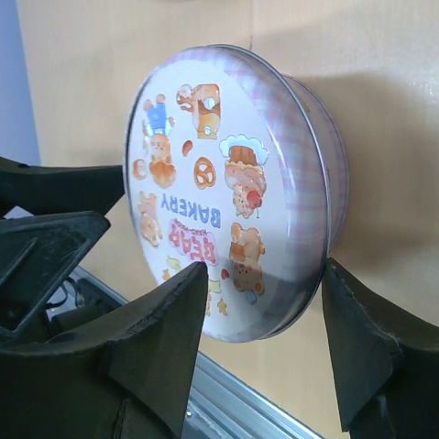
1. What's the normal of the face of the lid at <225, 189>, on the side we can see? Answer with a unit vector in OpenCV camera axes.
[-0.75, 0.19, -0.64]
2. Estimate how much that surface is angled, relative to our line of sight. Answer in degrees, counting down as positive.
11
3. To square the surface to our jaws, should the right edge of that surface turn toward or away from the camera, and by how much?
Turn it 40 degrees away from the camera.
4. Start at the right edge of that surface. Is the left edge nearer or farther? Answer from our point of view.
Farther.
